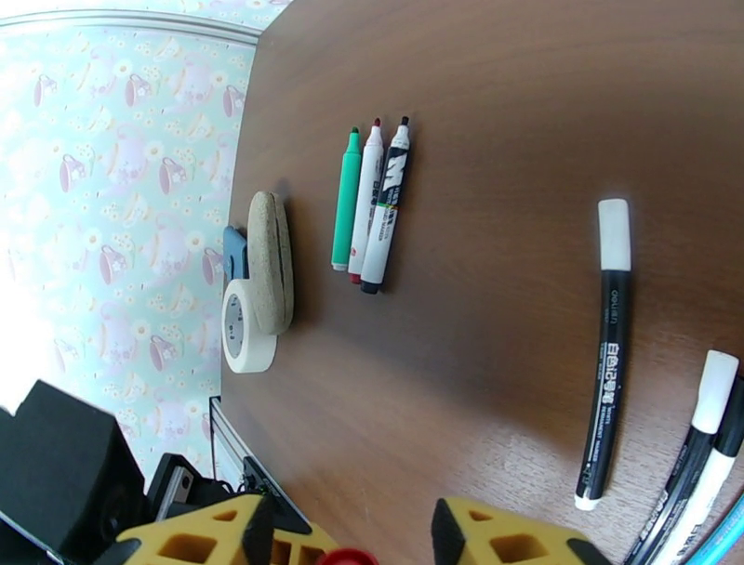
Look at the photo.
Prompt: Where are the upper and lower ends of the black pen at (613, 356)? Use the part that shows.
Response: (614, 198) and (584, 510)

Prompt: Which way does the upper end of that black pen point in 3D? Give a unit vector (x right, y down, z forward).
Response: x=0.03, y=-1.00, z=0.03

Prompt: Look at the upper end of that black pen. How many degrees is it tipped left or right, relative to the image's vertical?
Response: right by 5°

